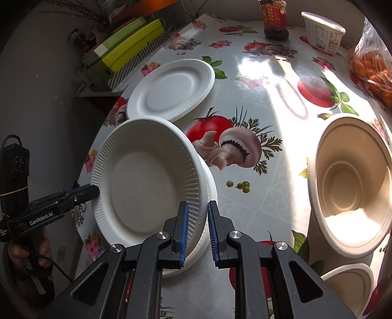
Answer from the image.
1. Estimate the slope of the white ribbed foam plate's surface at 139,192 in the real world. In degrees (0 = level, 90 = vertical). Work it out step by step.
Normal (right, down, forward): x=-0.33, y=-0.14, z=-0.93
Up: x=-0.34, y=-0.39, z=-0.86
Result: 15 degrees.
